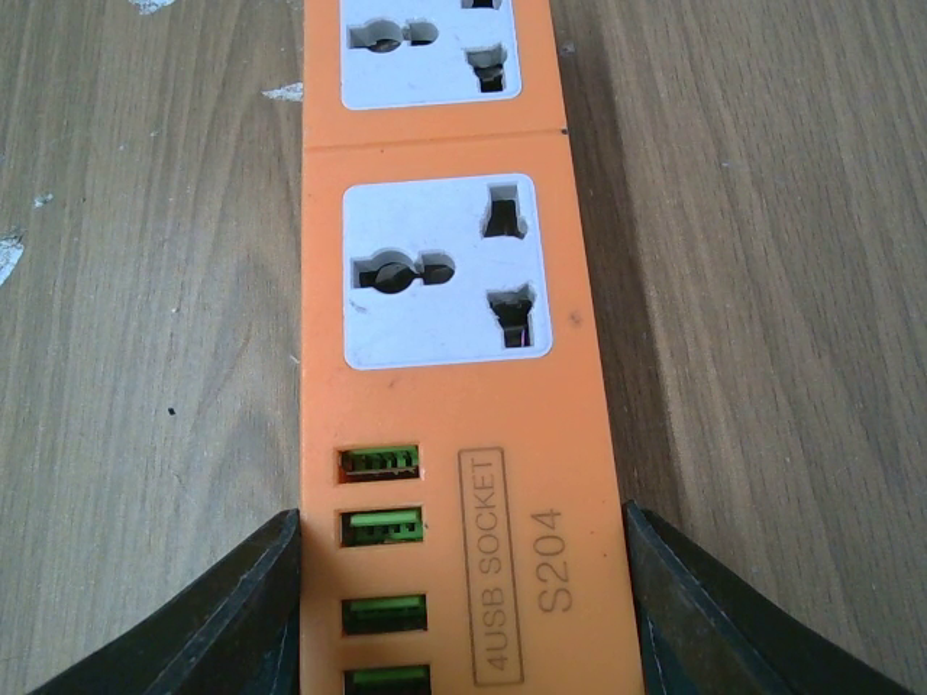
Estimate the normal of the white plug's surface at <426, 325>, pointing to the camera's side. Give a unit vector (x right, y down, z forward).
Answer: [0.00, -0.27, -0.96]
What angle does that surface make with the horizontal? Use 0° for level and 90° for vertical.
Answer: 2 degrees
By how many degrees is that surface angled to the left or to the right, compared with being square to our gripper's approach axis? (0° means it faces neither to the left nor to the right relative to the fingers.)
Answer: 1 degree right
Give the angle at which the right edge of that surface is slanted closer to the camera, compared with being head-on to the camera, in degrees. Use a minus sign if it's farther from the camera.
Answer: 4
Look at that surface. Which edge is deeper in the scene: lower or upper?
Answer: Upper
